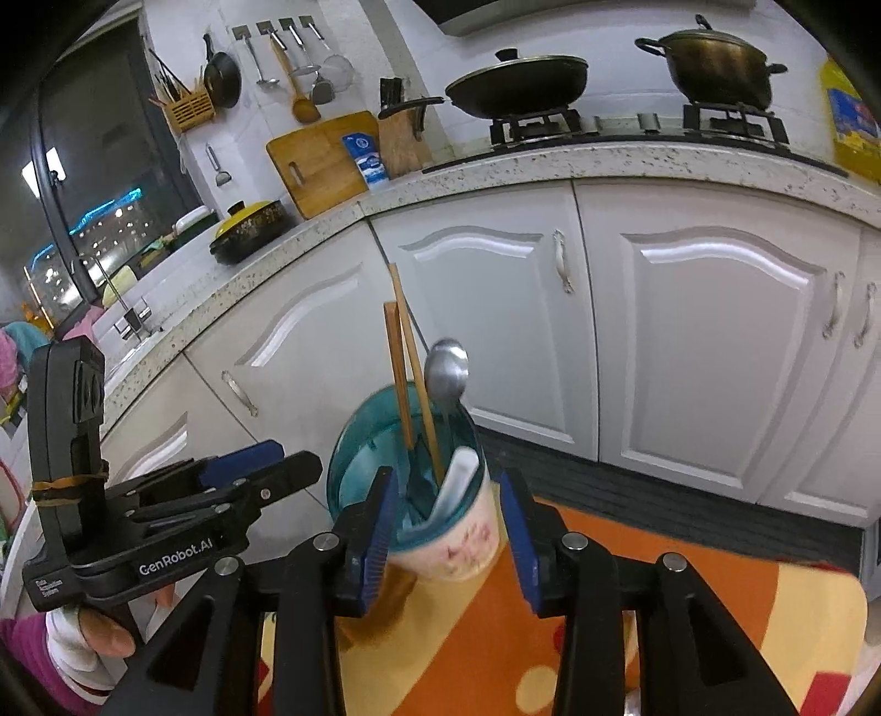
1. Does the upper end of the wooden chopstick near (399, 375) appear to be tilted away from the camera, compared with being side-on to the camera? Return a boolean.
false
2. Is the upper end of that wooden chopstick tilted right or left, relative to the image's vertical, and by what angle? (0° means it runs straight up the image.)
left by 7°
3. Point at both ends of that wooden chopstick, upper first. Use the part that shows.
(390, 301) and (410, 450)
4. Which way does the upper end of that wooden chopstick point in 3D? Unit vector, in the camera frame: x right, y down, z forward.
x=-0.09, y=-0.97, z=-0.23
